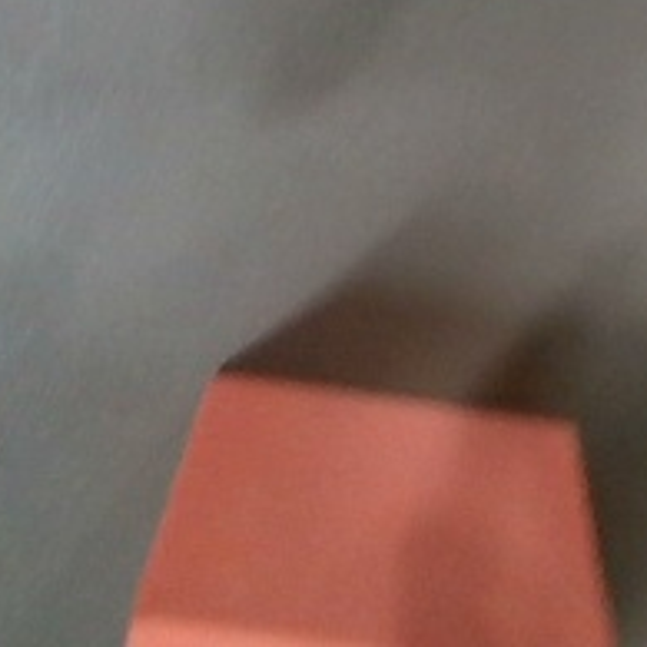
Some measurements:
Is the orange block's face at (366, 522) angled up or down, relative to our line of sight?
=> up
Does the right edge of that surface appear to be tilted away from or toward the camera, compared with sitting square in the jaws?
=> away from the camera
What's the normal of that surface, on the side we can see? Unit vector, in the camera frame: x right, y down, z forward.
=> [0.12, -0.90, -0.42]
